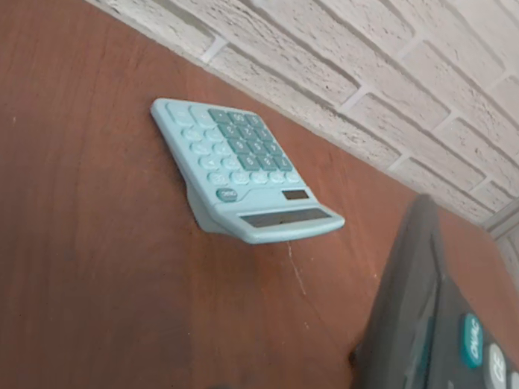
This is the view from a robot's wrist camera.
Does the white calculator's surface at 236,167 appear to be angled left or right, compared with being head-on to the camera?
right
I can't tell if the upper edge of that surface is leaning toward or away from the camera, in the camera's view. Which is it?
away
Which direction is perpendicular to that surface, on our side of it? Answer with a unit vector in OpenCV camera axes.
x=0.54, y=-0.69, z=-0.49
